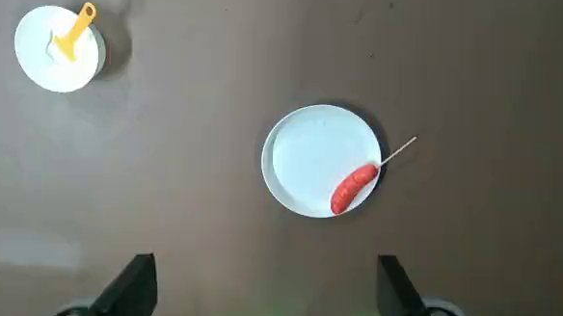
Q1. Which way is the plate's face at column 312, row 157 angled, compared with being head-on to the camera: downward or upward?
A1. down

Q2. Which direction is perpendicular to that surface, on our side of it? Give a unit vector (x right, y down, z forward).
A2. [-0.06, 0.32, -0.95]

